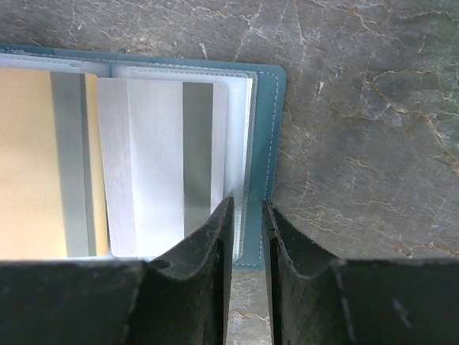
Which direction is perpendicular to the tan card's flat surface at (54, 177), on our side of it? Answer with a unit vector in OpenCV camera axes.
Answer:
x=0.08, y=0.29, z=-0.95
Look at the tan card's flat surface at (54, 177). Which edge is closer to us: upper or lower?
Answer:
upper
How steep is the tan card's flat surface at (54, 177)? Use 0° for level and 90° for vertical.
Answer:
6°
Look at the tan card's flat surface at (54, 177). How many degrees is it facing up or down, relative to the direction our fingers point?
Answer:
34° up
